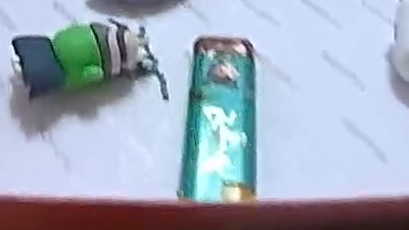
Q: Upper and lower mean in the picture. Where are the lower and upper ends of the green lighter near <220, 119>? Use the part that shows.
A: <218, 202> and <222, 37>
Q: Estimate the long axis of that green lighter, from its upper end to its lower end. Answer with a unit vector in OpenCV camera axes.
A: x=-0.04, y=0.75, z=-0.66
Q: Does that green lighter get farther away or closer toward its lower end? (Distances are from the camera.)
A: Closer.
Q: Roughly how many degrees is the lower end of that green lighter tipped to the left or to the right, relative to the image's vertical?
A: 1 degree left.
